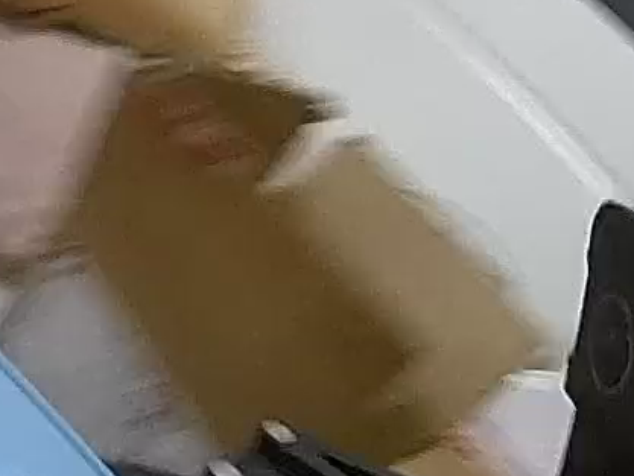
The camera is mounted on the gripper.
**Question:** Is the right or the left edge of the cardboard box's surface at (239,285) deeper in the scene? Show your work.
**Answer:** Normal (right, down, forward): [-0.53, 0.10, -0.84]
Result: The left edge

